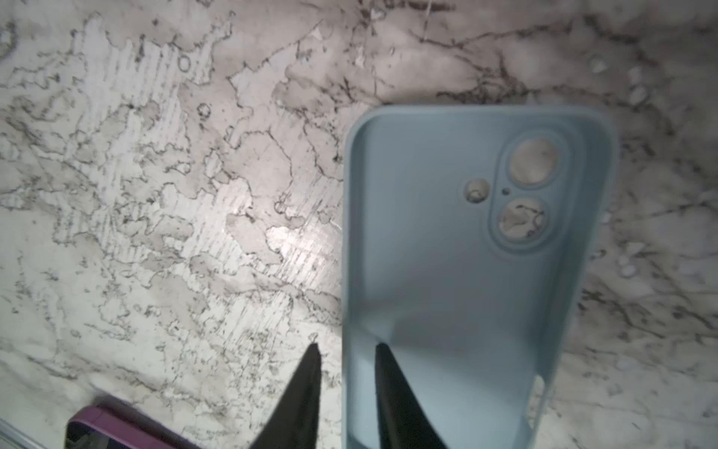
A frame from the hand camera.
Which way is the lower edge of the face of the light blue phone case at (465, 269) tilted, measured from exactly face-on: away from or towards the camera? Away from the camera.
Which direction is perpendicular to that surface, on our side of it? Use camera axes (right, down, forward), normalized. [-0.09, 0.28, -0.95]
